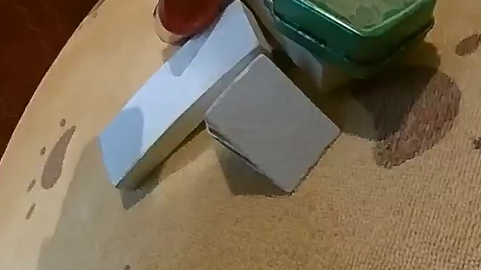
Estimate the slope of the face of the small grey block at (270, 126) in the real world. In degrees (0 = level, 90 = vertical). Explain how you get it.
Normal (right, down, forward): x=0.09, y=-0.05, z=-1.00
Up: x=-0.54, y=-0.54, z=-0.65
Result: 51°
